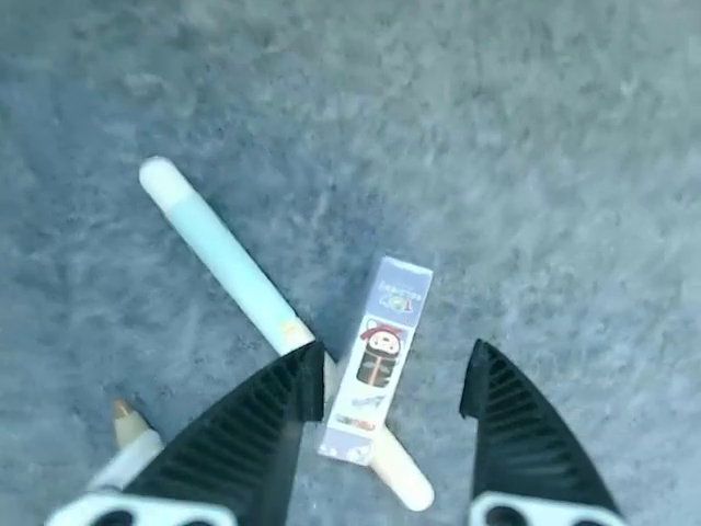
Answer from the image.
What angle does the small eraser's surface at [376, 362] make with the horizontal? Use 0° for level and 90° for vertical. 16°.
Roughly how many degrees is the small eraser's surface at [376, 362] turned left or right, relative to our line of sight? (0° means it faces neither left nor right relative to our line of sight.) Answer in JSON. {"direction": "right", "degrees": 8}
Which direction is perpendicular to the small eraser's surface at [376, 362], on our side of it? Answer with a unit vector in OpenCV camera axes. x=0.08, y=0.03, z=-1.00
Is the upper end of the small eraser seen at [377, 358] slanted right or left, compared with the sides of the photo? Right.
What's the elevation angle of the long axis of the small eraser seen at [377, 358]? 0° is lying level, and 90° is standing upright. 14°.
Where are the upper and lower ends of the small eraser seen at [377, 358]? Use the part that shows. [408, 262] and [343, 463]
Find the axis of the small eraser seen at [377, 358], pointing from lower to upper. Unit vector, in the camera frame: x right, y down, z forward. x=0.31, y=-0.95, z=0.00
